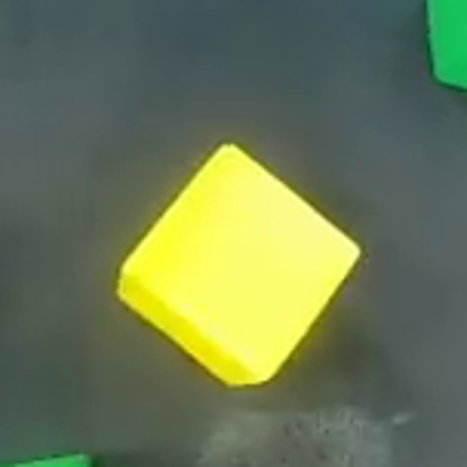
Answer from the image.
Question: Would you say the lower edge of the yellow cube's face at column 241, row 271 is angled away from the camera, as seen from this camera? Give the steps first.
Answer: Normal (right, down, forward): (0.13, -0.22, -0.97)
Result: No.

